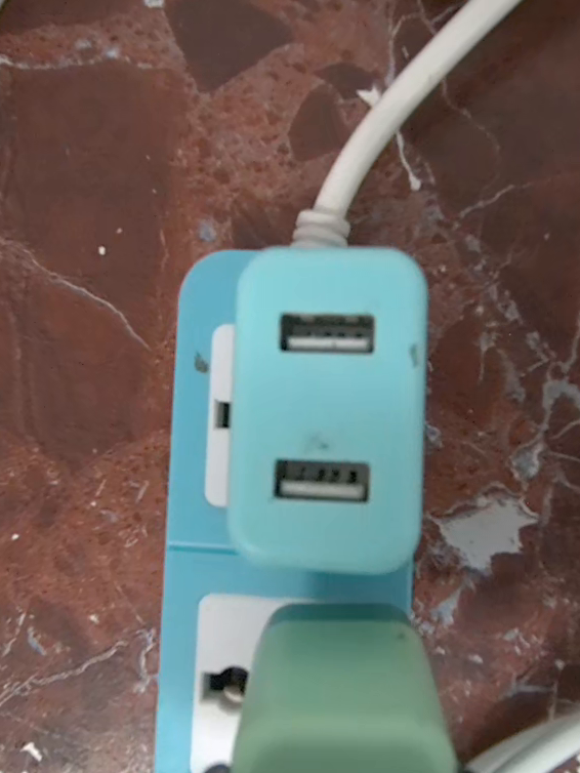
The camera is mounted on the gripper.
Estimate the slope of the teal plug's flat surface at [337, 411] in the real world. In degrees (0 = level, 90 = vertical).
2 deg
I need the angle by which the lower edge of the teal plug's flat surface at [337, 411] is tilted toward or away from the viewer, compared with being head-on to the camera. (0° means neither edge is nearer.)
1 deg toward
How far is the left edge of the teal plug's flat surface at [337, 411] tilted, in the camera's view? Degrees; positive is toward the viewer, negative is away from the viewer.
-4
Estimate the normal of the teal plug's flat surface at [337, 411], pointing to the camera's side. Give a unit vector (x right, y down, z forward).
x=-0.14, y=-0.05, z=-0.99
